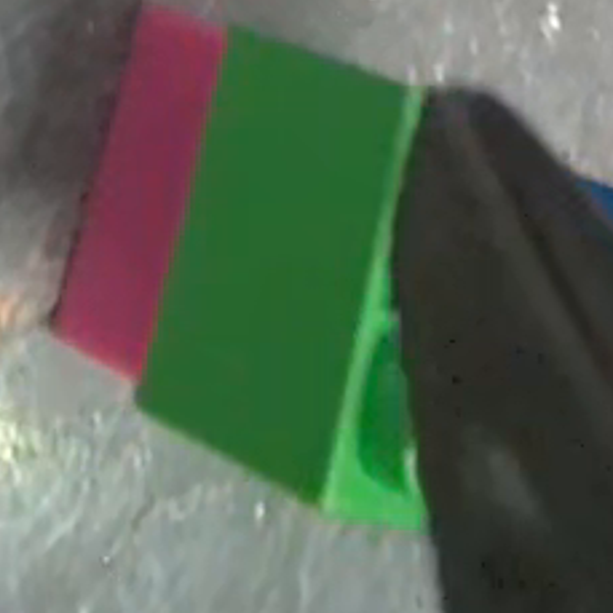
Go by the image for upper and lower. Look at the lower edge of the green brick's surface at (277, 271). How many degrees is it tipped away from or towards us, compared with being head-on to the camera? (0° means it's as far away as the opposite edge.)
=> Towards by 1 degree
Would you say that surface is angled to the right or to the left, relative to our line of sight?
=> Left
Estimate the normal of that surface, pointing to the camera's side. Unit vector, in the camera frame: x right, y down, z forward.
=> [-0.43, -0.01, -0.90]
